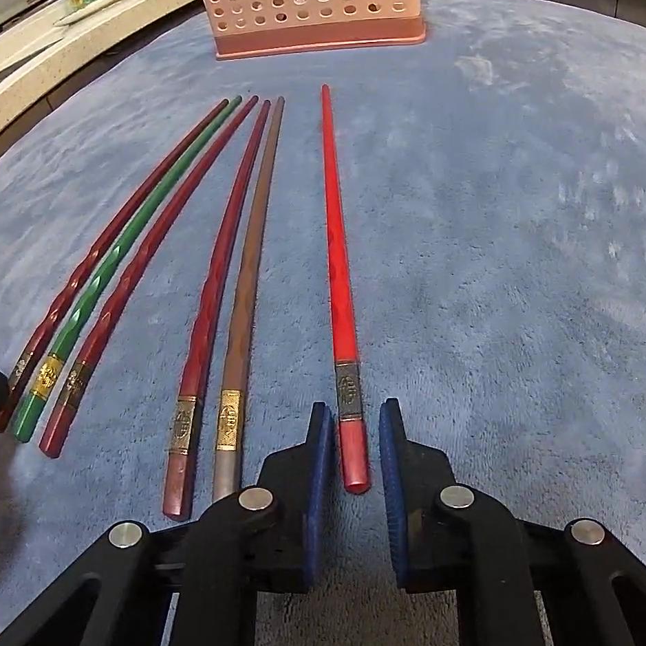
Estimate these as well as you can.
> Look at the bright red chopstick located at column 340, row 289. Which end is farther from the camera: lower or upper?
The upper end
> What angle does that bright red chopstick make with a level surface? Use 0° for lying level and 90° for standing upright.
1 deg
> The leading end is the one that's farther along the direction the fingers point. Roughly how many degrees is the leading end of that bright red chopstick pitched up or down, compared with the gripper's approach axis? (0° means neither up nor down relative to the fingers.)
39 deg up
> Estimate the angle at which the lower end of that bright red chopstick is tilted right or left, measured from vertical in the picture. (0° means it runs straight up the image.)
5 deg right
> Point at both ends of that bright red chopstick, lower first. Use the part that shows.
column 358, row 494 and column 324, row 85
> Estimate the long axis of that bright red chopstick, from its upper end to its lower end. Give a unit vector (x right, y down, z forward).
x=0.04, y=0.82, z=-0.57
